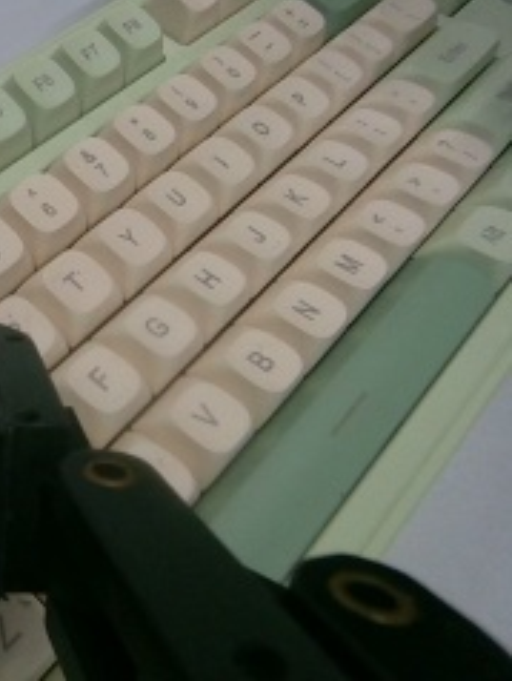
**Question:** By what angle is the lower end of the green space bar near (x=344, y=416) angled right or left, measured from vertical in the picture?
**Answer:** left by 39°

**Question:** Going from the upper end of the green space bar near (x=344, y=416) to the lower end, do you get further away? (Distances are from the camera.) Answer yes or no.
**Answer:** no

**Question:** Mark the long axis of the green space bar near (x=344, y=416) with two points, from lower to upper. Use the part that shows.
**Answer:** (x=233, y=554) and (x=472, y=258)

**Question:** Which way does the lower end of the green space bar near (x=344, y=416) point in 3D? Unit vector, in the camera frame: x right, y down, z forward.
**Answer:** (-0.48, 0.57, -0.67)

